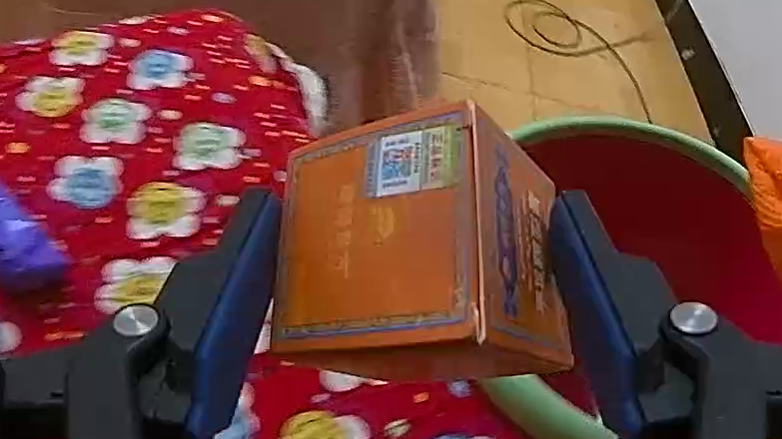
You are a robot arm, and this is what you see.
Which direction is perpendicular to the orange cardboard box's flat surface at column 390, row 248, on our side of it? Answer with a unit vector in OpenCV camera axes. x=-0.50, y=-0.37, z=-0.78
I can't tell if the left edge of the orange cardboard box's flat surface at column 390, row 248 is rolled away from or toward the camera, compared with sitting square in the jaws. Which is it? away
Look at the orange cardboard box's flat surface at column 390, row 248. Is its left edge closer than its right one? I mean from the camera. no
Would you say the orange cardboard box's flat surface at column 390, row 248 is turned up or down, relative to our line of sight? up
